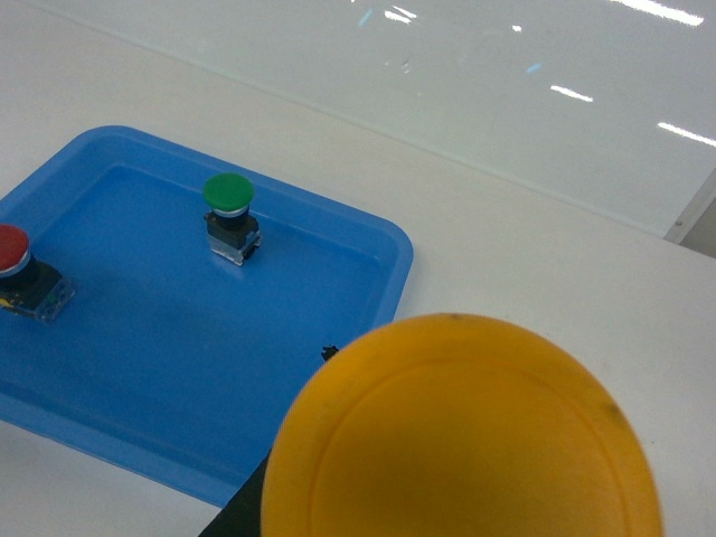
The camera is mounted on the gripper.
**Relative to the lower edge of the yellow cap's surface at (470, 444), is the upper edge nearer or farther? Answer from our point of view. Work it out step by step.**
Normal (right, down, forward): x=-0.05, y=-0.51, z=-0.86
Result: farther

